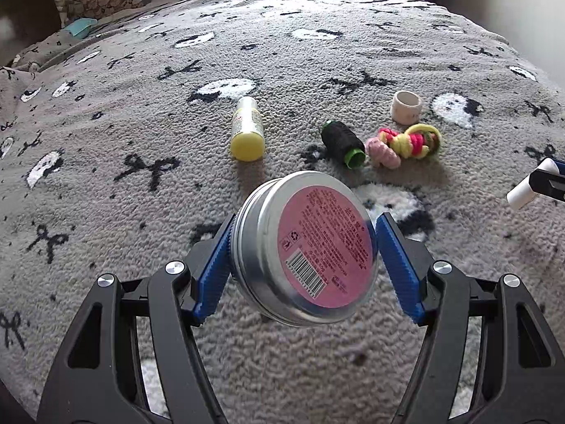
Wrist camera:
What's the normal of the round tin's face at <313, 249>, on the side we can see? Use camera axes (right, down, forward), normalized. [0.49, -0.26, -0.83]
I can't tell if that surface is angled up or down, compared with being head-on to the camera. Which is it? Up.
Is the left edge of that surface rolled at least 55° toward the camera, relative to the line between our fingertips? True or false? False.
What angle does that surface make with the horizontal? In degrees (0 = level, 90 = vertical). 36°.
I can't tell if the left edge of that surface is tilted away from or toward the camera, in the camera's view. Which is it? Toward.
